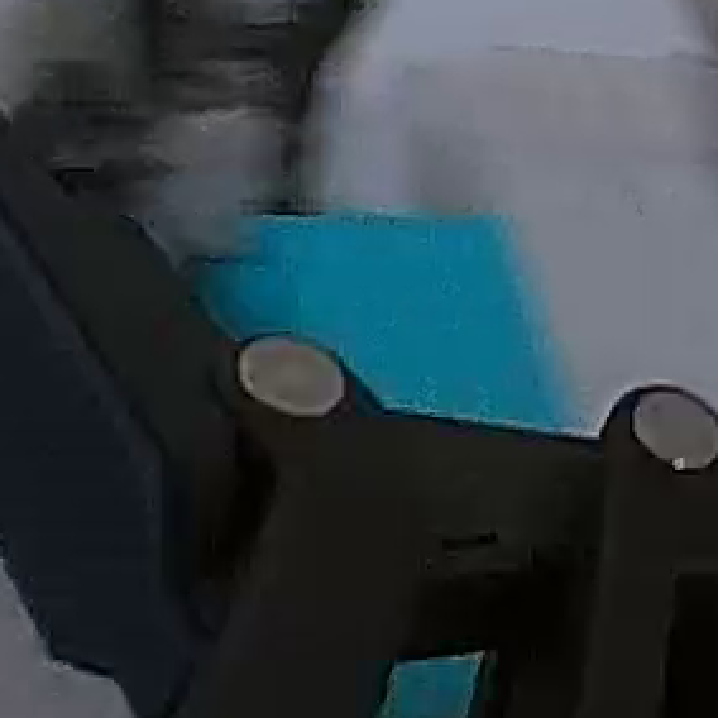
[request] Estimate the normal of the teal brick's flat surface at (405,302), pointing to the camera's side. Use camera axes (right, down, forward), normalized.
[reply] (0.35, -0.63, -0.70)
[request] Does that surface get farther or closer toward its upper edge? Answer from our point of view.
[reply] farther
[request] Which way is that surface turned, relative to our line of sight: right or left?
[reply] right
